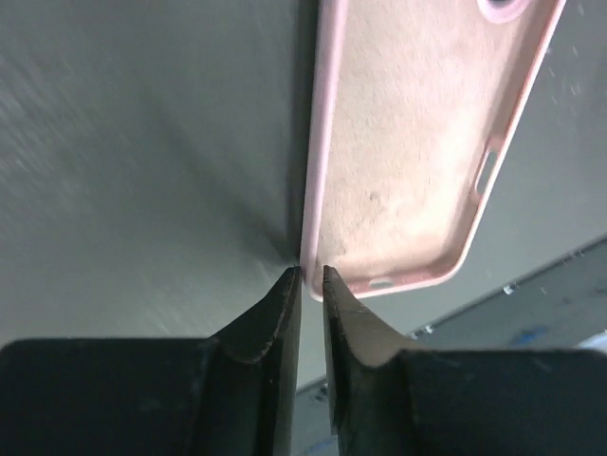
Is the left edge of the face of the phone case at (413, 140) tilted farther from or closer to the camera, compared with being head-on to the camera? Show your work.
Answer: Normal (right, down, forward): x=0.31, y=0.56, z=-0.77
Result: Closer
